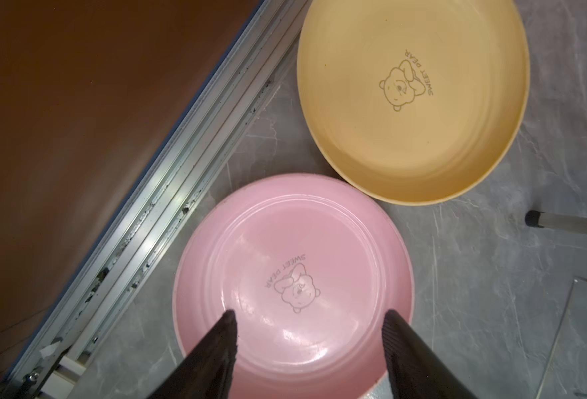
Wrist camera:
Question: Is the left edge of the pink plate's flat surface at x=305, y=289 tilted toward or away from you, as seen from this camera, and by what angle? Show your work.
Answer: Normal (right, down, forward): (0.03, 0.09, -1.00)
Result: 5° toward

